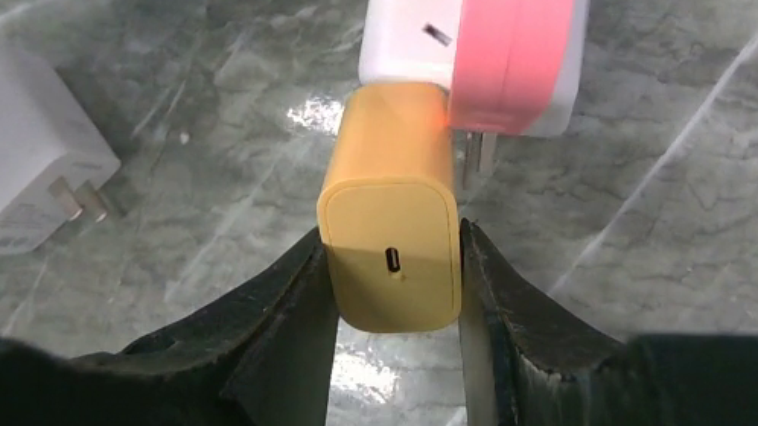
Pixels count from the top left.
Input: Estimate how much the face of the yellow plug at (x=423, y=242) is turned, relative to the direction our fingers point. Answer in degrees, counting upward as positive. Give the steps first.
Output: Normal (right, down, forward): (-0.08, 0.55, -0.83)
Fingers: (0.05, -0.82, 0.57)
Result: 21
